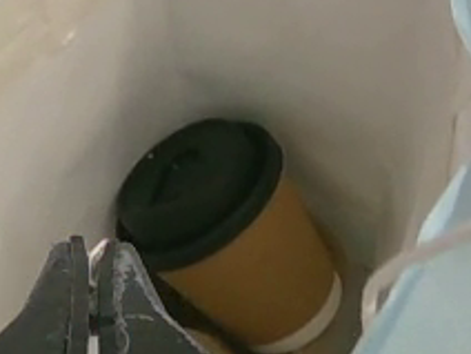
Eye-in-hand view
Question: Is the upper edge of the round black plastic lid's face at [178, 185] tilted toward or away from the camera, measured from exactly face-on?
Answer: Away from the camera

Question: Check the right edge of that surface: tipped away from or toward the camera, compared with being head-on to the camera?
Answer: Toward the camera

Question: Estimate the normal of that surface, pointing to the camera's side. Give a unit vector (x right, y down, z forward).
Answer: [-0.53, -0.58, -0.62]

